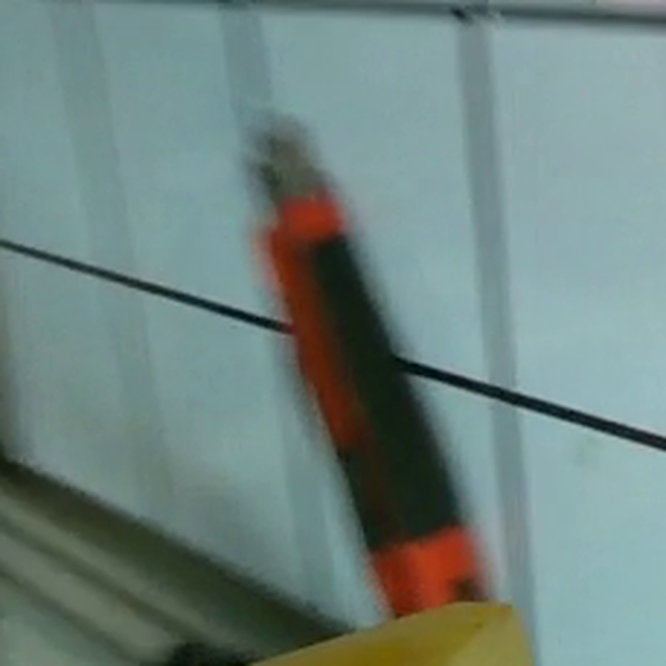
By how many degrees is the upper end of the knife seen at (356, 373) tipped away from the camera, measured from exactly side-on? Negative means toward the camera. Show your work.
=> Ends: upper (264, 125); lower (446, 616)
Axis, lower to upper (right, down, forward): (-0.32, -0.93, 0.19)
Result: 9
